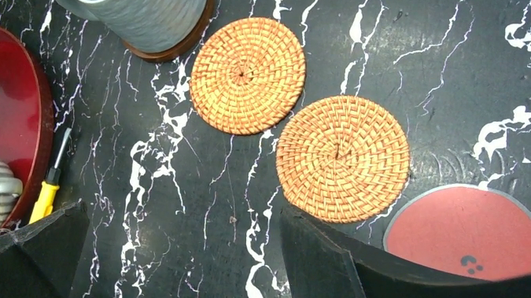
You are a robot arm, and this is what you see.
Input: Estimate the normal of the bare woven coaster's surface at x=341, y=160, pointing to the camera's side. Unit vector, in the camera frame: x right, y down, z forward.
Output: (-0.26, -0.15, -0.95)
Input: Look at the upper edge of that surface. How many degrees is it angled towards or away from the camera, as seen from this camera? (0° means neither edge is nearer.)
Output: 7° away from the camera.
